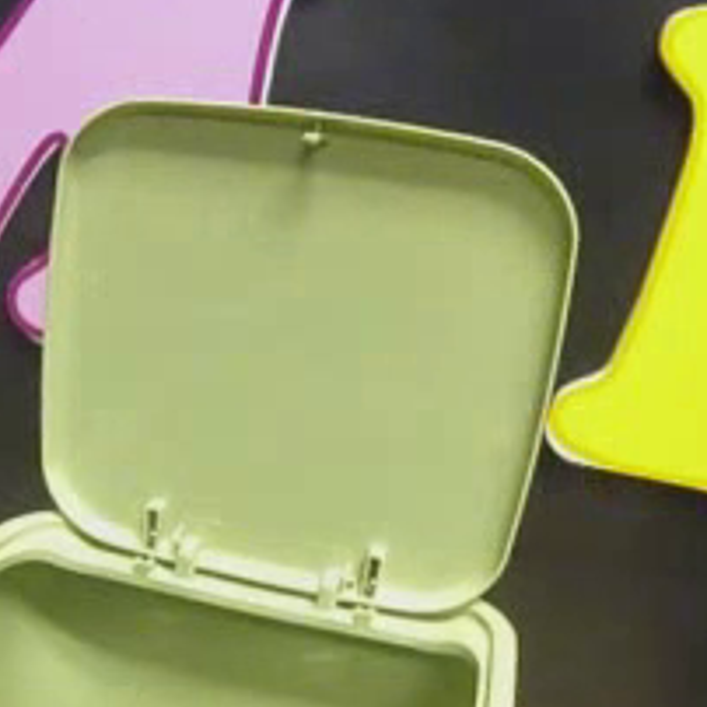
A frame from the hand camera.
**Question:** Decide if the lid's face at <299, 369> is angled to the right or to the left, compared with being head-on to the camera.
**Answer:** to the left

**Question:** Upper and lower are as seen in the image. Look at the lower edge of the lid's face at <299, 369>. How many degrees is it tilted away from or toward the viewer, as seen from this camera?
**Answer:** away from the viewer by 13°

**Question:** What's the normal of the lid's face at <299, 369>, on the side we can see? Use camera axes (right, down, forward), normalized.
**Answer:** x=-0.23, y=0.20, z=-0.95

